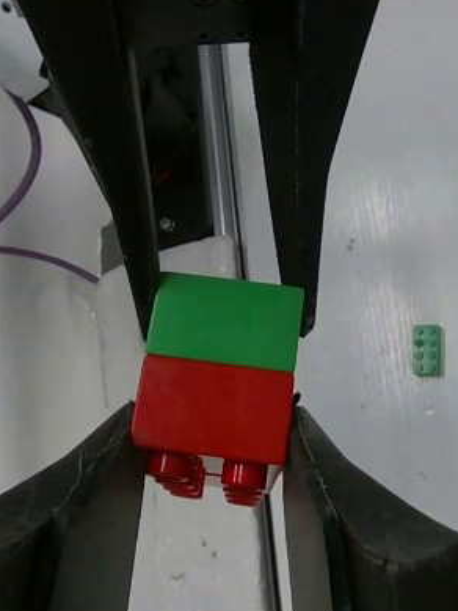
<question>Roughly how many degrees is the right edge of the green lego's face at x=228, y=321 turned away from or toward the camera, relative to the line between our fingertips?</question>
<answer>toward by 1 deg</answer>
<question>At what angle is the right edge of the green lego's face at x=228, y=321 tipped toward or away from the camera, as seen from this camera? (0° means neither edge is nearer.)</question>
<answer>toward by 2 deg</answer>
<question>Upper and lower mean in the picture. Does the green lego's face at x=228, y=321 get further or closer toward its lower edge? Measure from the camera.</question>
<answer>closer</answer>
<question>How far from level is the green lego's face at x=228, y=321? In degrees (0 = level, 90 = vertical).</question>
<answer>29 deg</answer>
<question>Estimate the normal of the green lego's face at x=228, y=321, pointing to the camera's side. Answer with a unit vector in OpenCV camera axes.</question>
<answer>(-0.04, -0.35, -0.94)</answer>
